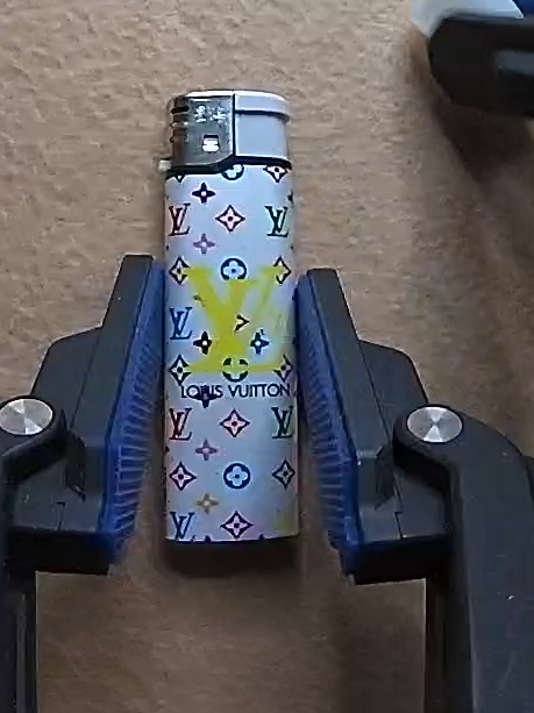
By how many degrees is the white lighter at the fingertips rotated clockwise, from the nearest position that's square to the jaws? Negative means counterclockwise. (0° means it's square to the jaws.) 1
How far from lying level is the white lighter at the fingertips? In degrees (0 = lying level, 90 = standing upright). 1°
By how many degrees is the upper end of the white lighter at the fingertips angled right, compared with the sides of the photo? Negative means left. 1
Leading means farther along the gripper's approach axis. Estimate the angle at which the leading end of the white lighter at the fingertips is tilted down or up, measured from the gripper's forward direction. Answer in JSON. {"direction": "up", "degrees": 52}
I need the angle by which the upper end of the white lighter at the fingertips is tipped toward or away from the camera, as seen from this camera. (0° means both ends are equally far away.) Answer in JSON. {"direction": "away", "degrees": 5}
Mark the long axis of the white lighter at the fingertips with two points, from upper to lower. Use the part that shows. (235,90) and (226,549)
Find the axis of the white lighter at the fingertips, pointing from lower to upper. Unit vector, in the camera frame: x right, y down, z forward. (0.01, -1.00, 0.03)
